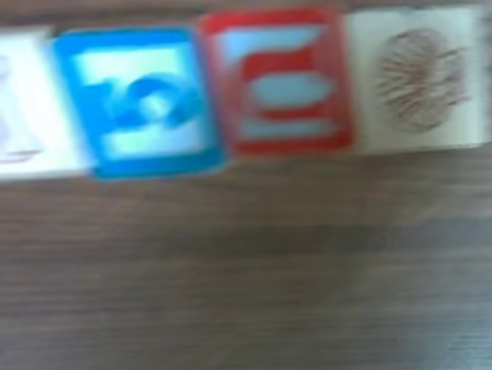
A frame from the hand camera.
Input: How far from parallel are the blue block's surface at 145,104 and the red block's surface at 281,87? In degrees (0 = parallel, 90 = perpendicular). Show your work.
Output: Normal (right, down, forward): x=-0.34, y=0.22, z=-0.92
Other normal: x=-0.34, y=0.21, z=-0.92
Result: 0 deg
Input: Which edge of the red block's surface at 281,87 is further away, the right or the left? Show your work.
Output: Normal (right, down, forward): x=-0.34, y=0.21, z=-0.92
Result: Left
